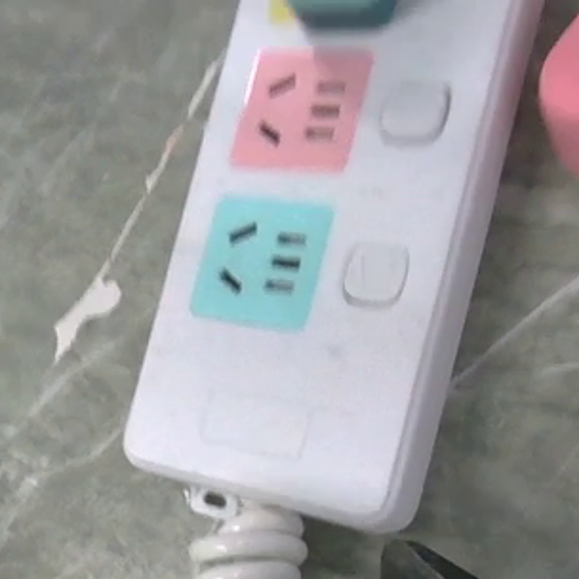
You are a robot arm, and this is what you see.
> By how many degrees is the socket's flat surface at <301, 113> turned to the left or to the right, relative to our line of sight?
Left by 22°.
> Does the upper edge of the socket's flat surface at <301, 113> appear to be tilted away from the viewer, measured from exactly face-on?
Yes.
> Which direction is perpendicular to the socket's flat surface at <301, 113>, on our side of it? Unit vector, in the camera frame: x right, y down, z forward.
[-0.34, -0.31, -0.89]
